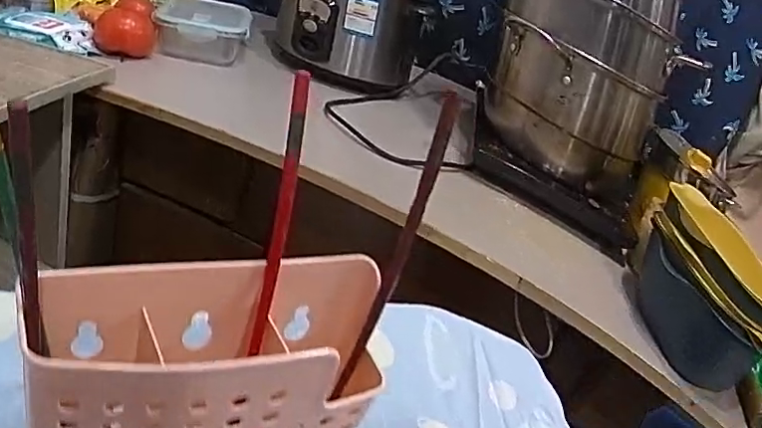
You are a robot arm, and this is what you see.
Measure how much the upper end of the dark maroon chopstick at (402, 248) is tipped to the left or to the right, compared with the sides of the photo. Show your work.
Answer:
Ends: upper (454, 91); lower (332, 400)
Result: Right by 22°
